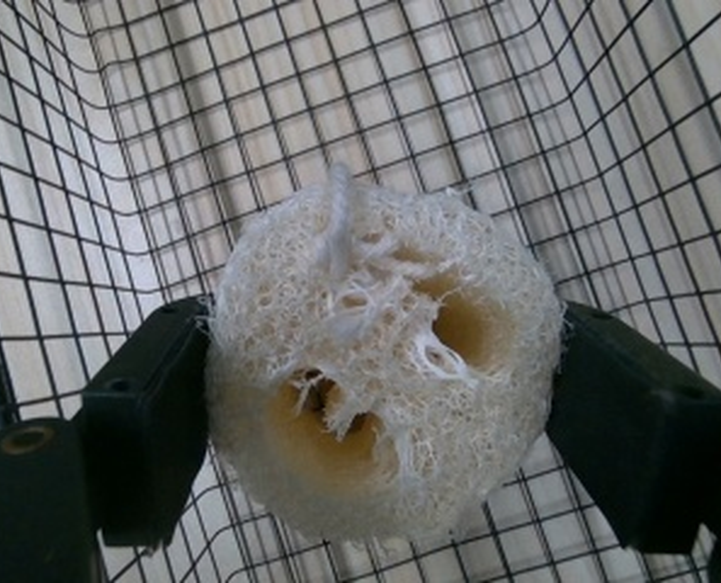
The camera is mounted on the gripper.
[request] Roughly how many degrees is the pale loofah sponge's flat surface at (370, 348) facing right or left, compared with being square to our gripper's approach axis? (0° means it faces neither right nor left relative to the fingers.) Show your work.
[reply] Normal (right, down, forward): [0.09, 0.16, -0.98]
Fingers: [-0.07, -0.31, 0.95]
Result: 1° right
